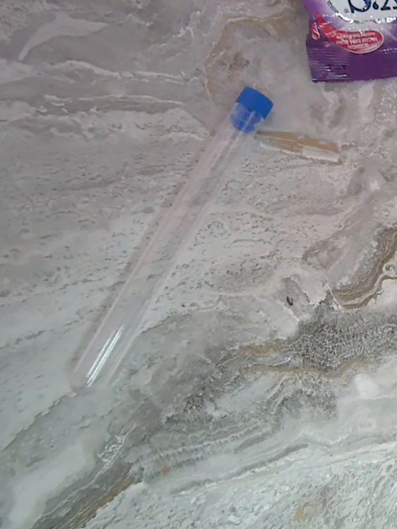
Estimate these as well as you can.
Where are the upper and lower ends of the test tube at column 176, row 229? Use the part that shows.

column 258, row 91 and column 78, row 391

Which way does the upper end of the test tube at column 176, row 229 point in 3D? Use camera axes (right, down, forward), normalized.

x=0.43, y=-0.90, z=0.03

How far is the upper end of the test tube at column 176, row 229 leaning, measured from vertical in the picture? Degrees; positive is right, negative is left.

31

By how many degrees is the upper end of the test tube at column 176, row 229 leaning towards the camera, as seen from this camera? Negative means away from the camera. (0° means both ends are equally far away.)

-4

